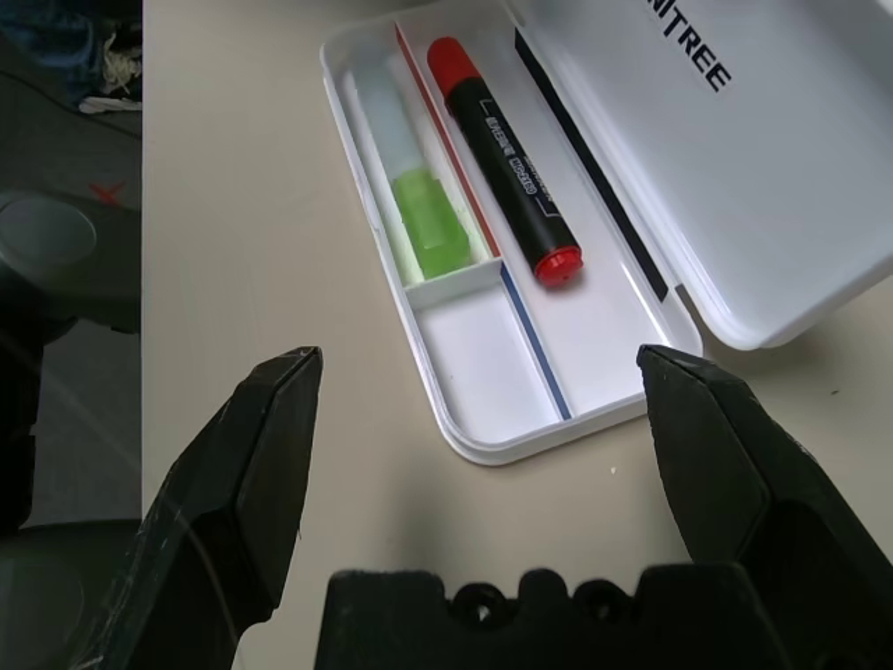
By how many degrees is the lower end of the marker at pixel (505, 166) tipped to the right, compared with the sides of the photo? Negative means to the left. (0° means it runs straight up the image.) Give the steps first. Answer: Ends: lower (567, 282); upper (437, 40)
Result: 28
